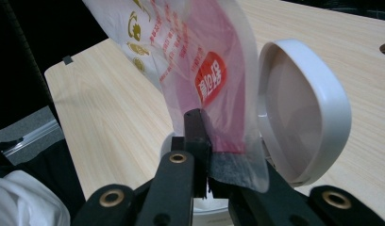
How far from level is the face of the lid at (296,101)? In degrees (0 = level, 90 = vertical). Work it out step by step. Normal (right, down, forward): x=-0.98, y=0.18, z=0.04
Up: x=-0.17, y=-0.65, z=-0.74
Result: 89 deg
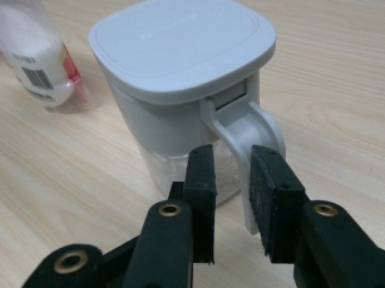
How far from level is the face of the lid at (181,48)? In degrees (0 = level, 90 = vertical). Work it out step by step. Normal (right, down, forward): x=-0.11, y=-0.63, z=-0.77
Up: x=-0.14, y=-0.64, z=-0.75
Result: 2 deg
